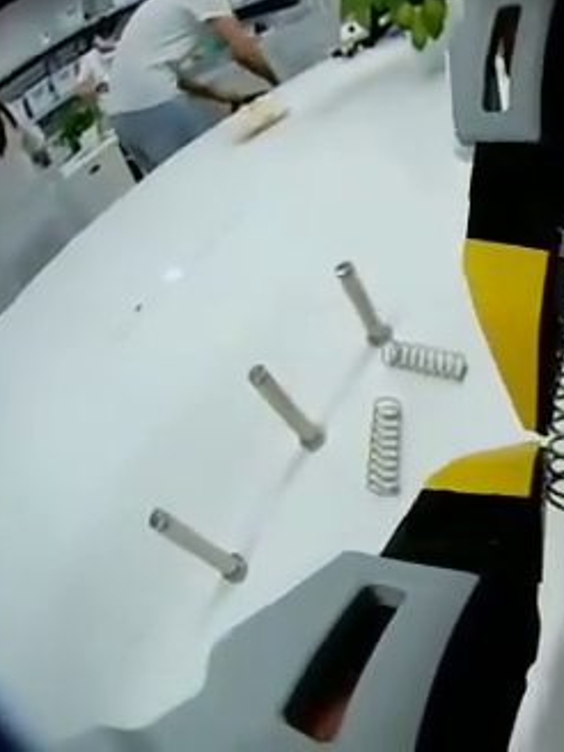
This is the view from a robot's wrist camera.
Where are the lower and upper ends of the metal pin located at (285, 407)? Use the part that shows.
(320, 444) and (252, 368)
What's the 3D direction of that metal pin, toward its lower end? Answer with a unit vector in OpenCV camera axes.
x=0.52, y=0.61, z=0.60
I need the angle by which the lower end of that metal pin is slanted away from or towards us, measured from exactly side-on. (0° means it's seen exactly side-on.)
40° away from us
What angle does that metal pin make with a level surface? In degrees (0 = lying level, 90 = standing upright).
88°
